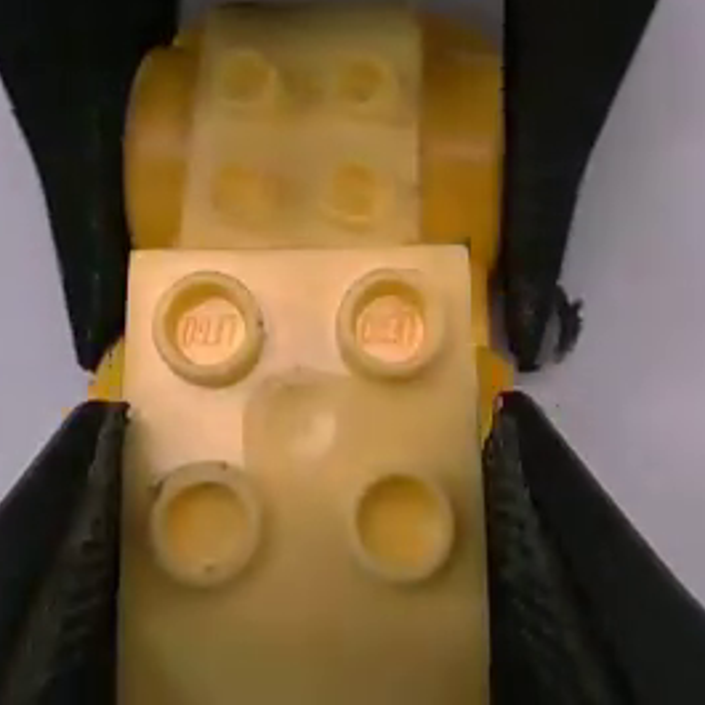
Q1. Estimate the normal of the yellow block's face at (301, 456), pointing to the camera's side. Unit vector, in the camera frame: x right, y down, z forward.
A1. x=0.04, y=-0.16, z=-0.99

